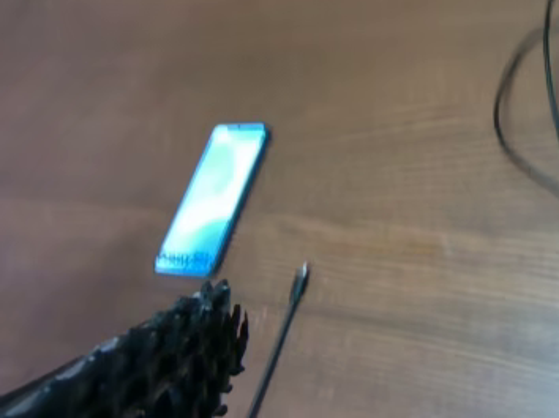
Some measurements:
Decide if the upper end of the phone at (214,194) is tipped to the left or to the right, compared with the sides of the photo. Right
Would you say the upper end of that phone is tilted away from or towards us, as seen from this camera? Away
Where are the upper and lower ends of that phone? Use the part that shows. (248,118) and (177,277)
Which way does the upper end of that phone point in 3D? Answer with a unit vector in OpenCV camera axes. [0.31, -0.92, 0.23]
